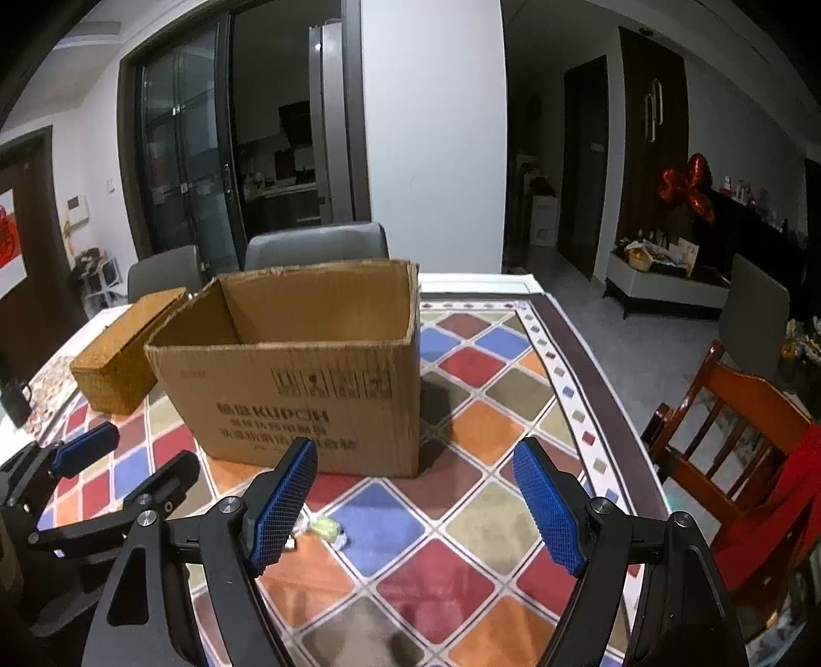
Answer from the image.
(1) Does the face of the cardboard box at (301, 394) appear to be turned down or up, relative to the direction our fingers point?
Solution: Down
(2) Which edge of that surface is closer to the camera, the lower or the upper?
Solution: The upper edge
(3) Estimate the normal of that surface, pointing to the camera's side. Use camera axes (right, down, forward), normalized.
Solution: (-0.04, 0.55, -0.84)
